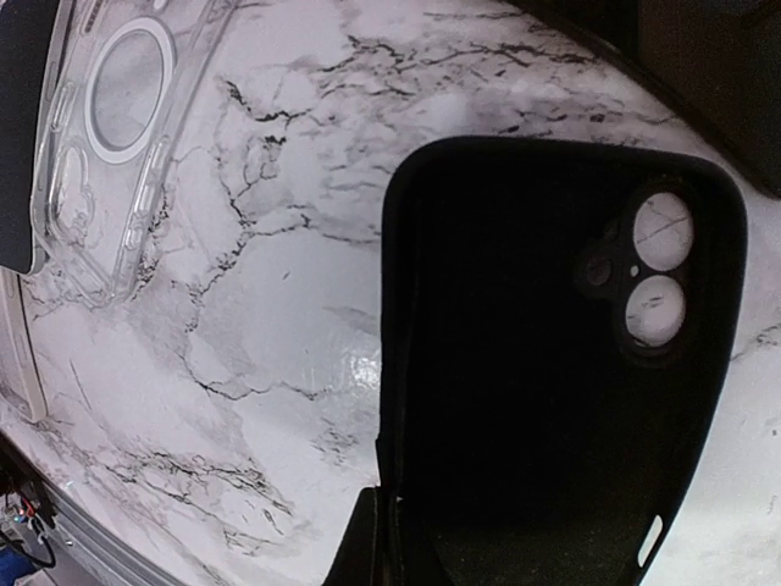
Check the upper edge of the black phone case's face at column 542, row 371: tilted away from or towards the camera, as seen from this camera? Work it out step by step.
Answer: Normal (right, down, forward): (-0.29, 0.21, -0.94)
Result: Towards.
